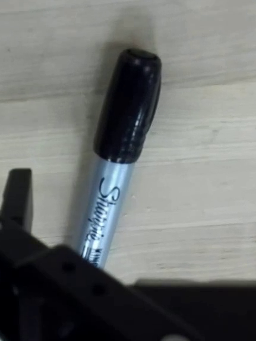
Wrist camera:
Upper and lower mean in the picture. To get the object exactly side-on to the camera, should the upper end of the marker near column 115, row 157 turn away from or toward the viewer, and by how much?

turn it away from the viewer by 32 degrees

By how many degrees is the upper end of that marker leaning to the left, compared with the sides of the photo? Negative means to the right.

-14

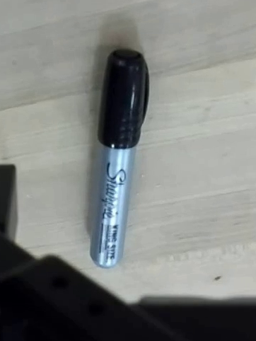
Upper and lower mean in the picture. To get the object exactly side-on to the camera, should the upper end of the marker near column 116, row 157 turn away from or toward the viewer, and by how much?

turn it away from the viewer by 36 degrees

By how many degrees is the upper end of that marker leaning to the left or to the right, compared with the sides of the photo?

right by 7 degrees

